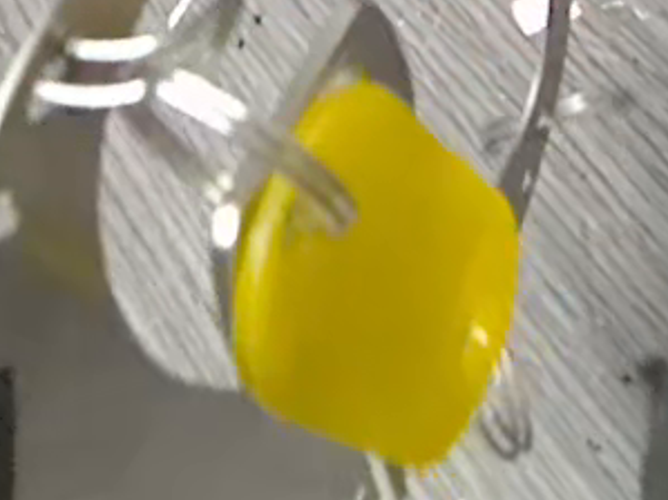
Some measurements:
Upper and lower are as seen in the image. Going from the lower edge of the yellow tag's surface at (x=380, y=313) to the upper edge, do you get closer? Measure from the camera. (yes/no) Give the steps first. Normal (right, down, forward): [0.62, 0.35, -0.71]
Result: yes
